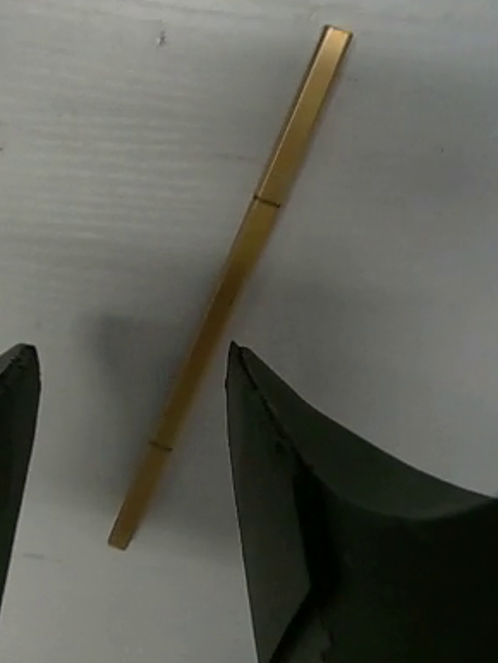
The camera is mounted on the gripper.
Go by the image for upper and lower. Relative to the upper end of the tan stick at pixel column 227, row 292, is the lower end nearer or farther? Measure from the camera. Farther
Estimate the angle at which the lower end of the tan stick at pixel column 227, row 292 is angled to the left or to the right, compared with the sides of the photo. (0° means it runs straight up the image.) 24° to the left
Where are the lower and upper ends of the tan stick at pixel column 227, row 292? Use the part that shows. column 114, row 547 and column 342, row 30
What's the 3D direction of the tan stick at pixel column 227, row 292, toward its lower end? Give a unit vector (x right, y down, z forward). [-0.39, 0.83, 0.41]
